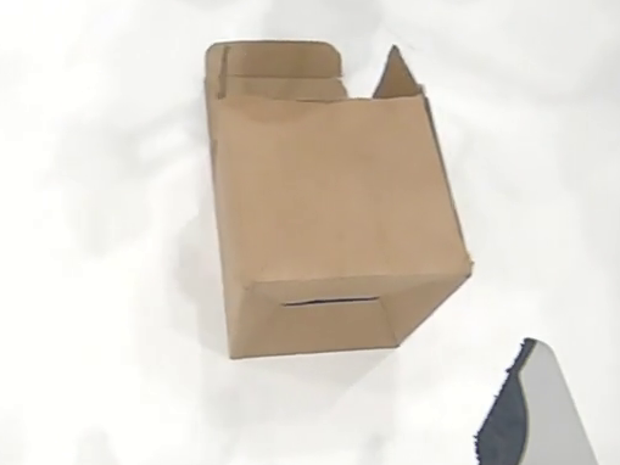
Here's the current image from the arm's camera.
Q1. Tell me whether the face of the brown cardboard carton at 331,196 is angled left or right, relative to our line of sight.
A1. Right.

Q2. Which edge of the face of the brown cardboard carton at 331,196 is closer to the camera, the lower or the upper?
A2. Lower.

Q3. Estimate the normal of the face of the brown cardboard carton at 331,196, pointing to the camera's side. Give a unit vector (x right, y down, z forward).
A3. x=0.20, y=-0.51, z=-0.84

